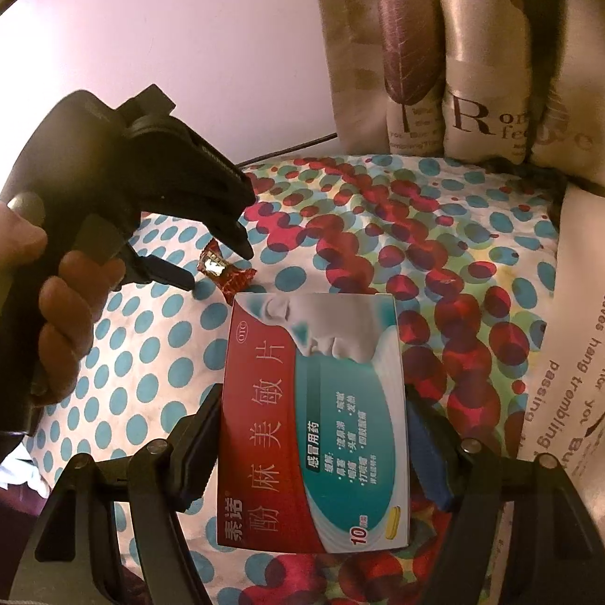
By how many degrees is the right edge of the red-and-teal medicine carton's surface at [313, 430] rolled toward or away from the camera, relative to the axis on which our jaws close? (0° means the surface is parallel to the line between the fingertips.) 0 degrees
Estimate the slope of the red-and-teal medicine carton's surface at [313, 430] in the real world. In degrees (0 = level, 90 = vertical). 13 degrees
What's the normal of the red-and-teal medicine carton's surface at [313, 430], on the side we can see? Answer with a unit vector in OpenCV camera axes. [-0.02, -0.54, -0.84]
